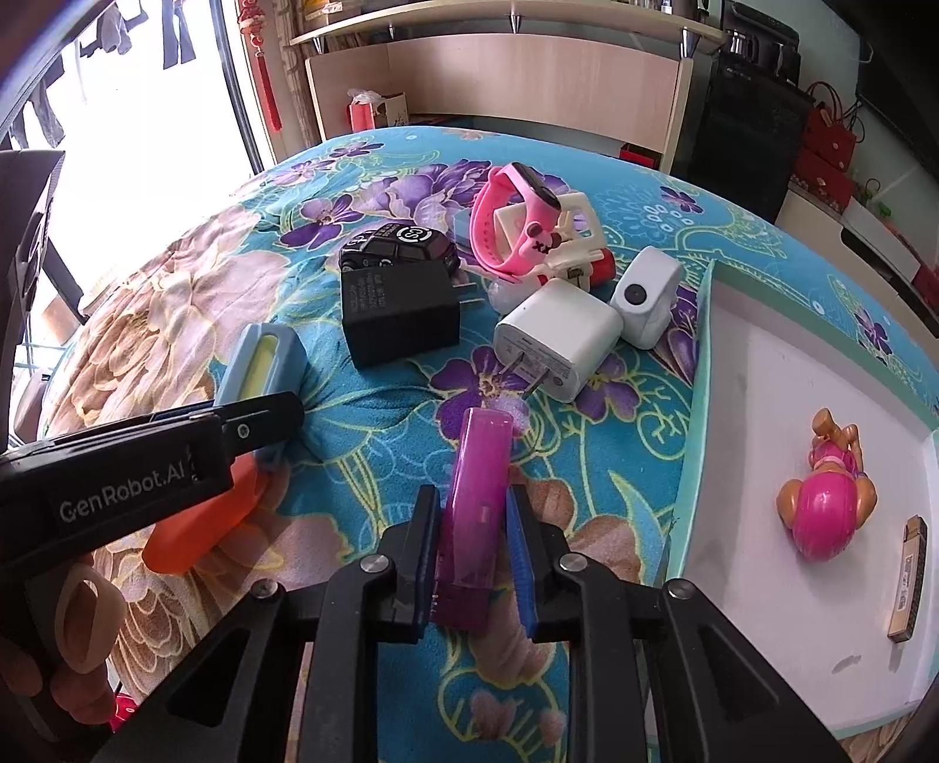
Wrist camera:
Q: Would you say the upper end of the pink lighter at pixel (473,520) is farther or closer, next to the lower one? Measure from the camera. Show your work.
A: Ends: upper (490,408); lower (454,630)
Axis, lower to upper (right, down, forward): [0.16, -0.82, 0.55]
Result: farther
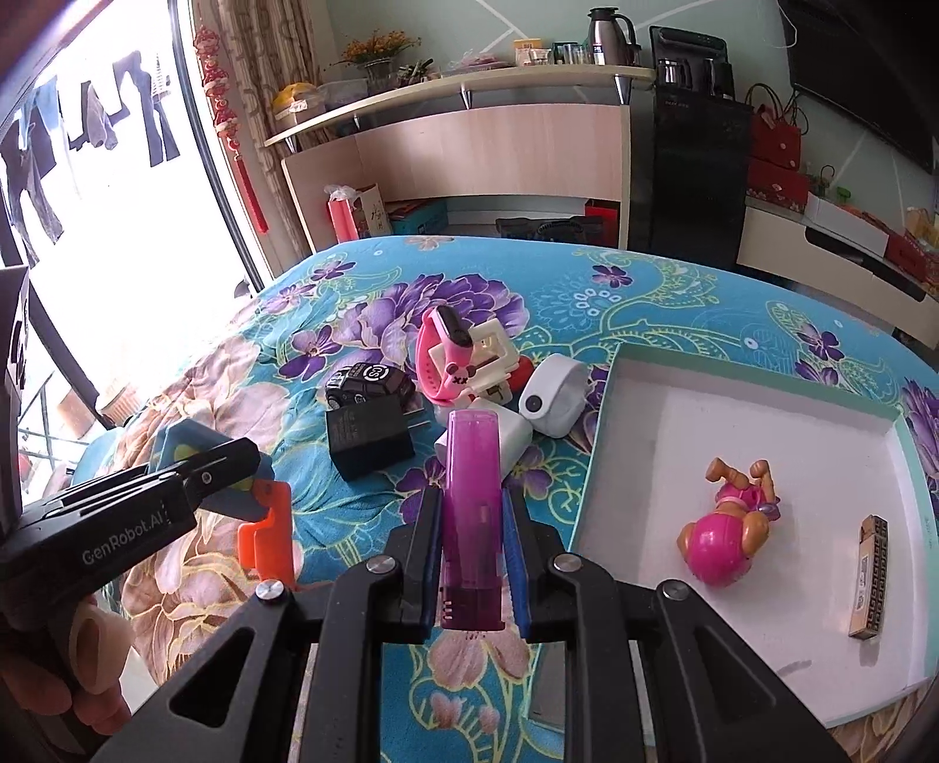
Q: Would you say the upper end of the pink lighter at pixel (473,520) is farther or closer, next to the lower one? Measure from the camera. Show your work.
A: Ends: upper (473,409); lower (471,630)
Axis, lower to upper (right, down, forward): [0.01, -0.84, 0.55]
Result: farther
